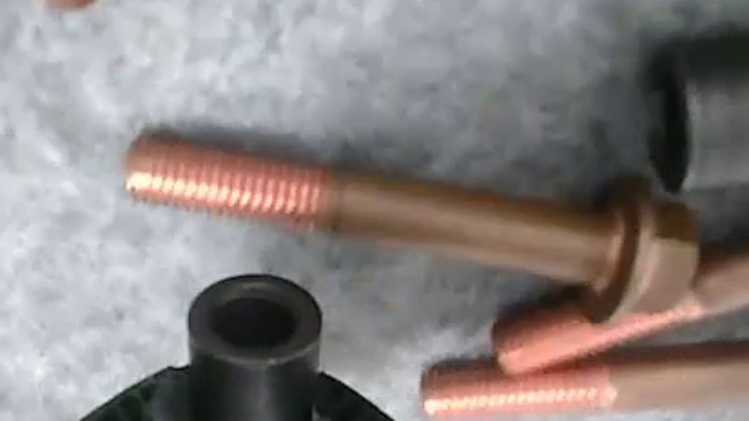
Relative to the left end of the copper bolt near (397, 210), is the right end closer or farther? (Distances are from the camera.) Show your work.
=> Ends: right (695, 266); left (127, 159)
Axis, left to right (right, down, forward): (0.98, 0.19, 0.11)
Result: Farther
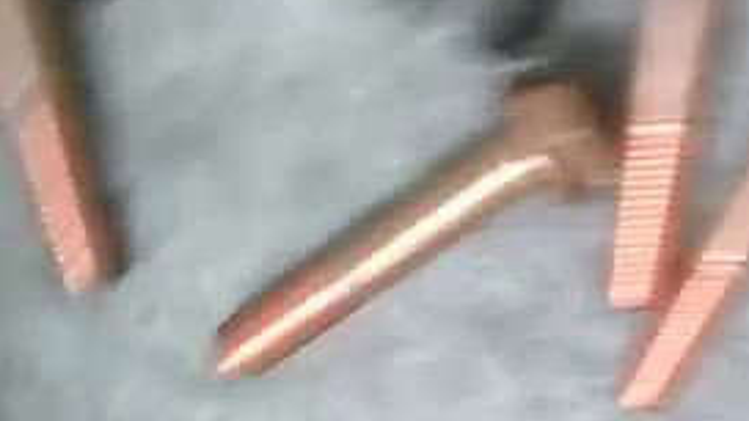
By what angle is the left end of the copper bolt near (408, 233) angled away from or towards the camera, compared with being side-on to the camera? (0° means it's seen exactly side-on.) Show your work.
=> Ends: left (212, 365); right (592, 109)
Axis, right to left (right, down, forward): (-0.68, 0.52, 0.52)
Result: Away by 32°
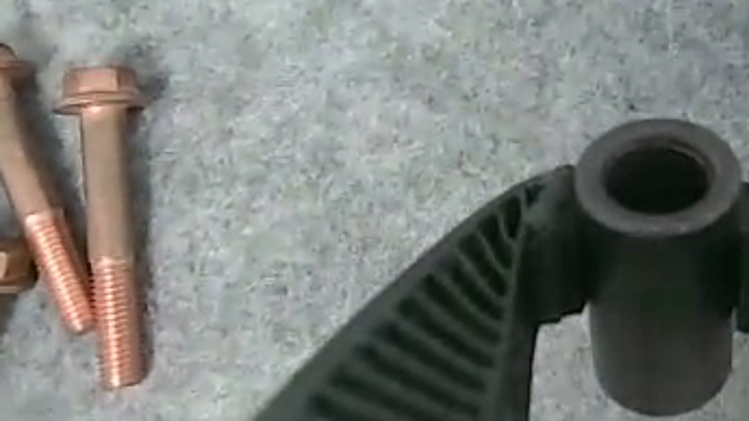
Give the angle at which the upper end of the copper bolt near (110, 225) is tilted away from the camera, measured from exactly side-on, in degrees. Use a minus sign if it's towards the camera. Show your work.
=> Ends: upper (97, 67); lower (124, 386)
Axis, lower to upper (right, down, forward): (-0.14, -0.99, 0.02)
Result: 2
